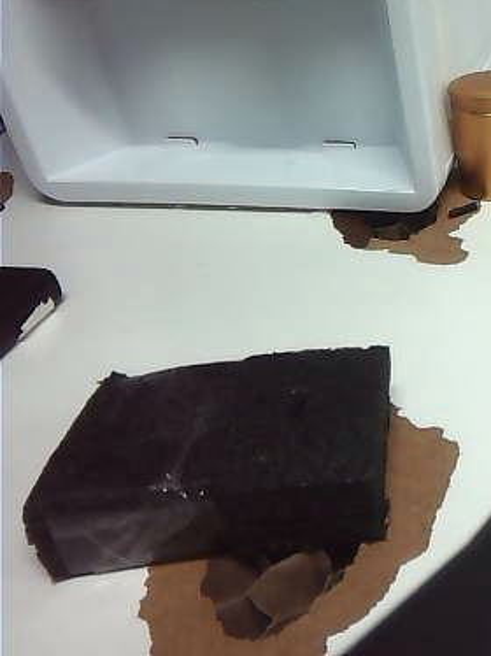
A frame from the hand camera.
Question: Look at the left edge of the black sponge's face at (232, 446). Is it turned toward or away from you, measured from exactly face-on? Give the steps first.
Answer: Normal (right, down, forward): (-0.23, -0.77, -0.59)
Result: Away from me

